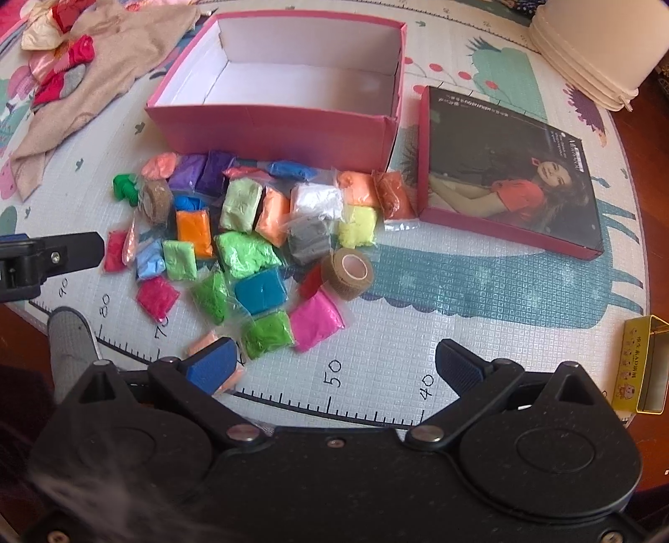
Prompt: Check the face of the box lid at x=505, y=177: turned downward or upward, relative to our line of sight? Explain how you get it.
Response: Normal (right, down, forward): x=0.02, y=-0.24, z=-0.97
Result: up

